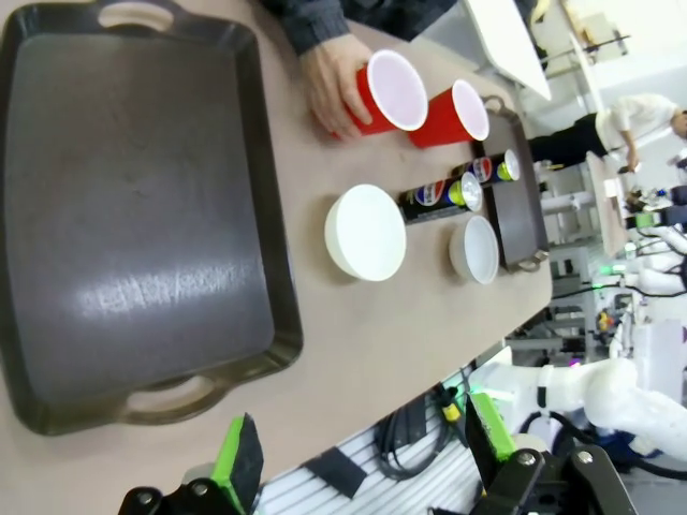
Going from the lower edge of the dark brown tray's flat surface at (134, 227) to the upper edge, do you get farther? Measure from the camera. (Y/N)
Y

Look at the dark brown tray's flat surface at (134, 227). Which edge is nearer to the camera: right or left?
the left edge

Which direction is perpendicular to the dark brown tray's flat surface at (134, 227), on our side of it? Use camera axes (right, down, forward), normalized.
(0.66, -0.12, -0.74)

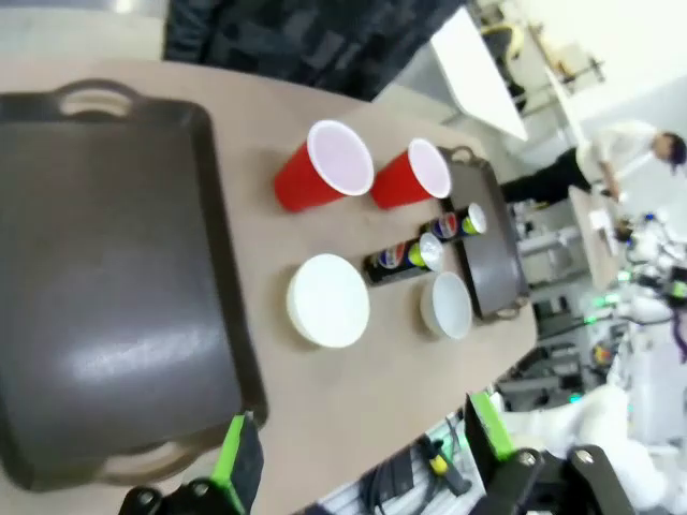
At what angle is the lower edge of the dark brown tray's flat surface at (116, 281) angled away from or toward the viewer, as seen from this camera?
toward the viewer by 12 degrees

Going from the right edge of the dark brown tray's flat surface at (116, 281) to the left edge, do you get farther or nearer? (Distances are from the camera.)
nearer

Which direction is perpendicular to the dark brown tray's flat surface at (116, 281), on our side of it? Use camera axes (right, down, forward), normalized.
(0.66, -0.25, -0.71)

